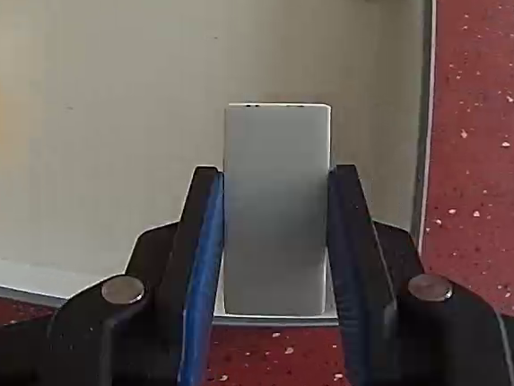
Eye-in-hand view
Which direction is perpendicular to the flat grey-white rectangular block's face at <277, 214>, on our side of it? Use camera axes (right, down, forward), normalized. (-0.02, 0.22, -0.98)
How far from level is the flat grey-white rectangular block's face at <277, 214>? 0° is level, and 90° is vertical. 16°.
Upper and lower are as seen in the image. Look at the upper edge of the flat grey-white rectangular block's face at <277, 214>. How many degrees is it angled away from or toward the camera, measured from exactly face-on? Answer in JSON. {"direction": "toward", "degrees": 15}
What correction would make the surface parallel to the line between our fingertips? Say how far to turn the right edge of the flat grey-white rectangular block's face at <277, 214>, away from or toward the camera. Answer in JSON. {"turn": "away", "degrees": 1}
